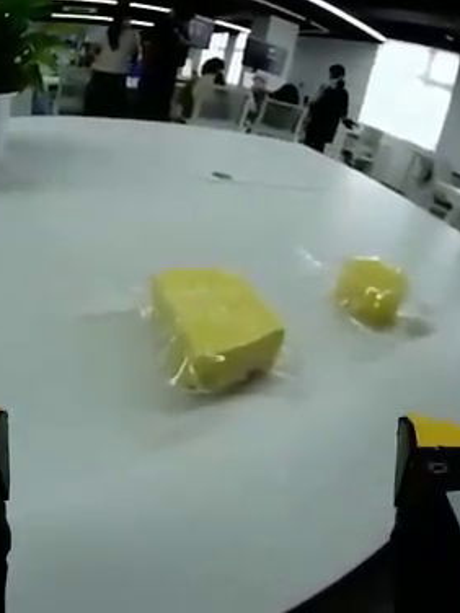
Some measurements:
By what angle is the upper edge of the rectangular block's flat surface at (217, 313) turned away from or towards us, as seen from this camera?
Away by 48°
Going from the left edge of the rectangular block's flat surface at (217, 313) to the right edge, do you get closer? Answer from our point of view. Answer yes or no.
No
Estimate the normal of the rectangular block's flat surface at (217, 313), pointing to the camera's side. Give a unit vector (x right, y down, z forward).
(0.23, -0.74, -0.63)
